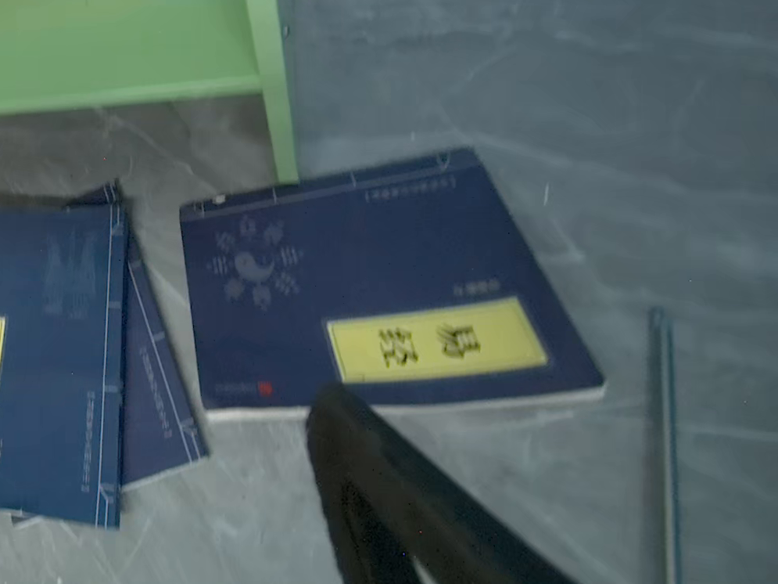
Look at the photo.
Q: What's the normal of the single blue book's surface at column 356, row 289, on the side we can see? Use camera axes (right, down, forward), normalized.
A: [0.04, -0.37, -0.93]
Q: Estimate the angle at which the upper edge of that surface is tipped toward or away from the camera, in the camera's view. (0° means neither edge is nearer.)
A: 22° away
